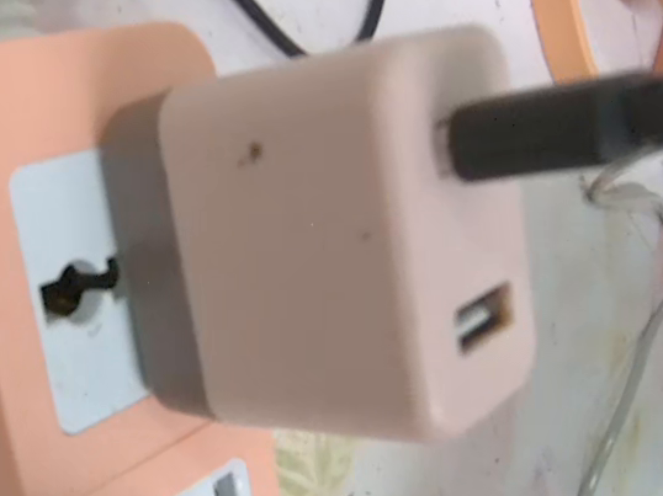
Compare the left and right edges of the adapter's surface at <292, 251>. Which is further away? the left edge
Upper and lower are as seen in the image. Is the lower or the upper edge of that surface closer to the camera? the upper edge
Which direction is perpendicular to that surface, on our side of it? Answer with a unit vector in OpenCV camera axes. x=-0.53, y=0.25, z=-0.81
